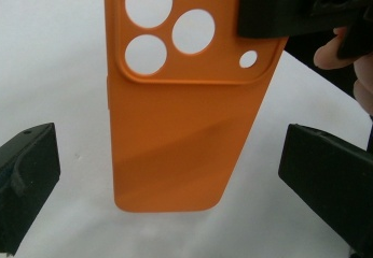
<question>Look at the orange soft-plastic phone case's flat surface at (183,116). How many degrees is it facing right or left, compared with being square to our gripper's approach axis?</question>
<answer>4 deg right</answer>
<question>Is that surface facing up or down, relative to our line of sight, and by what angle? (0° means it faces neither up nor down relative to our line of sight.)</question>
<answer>37 deg down</answer>
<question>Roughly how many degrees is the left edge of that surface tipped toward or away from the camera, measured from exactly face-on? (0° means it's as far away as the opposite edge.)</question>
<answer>14 deg toward the camera</answer>
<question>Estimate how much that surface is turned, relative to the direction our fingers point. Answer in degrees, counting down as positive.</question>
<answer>22</answer>
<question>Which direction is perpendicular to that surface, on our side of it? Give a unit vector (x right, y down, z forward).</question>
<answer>x=0.20, y=0.63, z=-0.75</answer>
